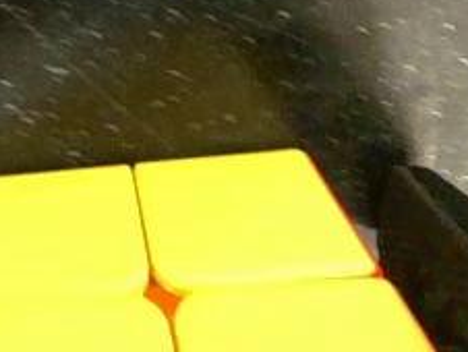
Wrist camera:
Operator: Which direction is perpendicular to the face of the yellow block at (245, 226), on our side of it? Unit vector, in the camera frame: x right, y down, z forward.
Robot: x=0.03, y=-0.79, z=-0.62
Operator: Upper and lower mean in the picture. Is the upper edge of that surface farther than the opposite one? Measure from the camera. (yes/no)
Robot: Yes.
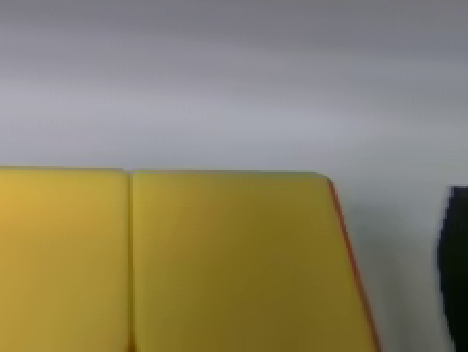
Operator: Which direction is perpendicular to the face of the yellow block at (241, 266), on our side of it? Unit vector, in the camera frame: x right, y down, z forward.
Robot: x=0.18, y=-0.60, z=-0.78
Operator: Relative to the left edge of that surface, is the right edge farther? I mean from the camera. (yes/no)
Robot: Yes.
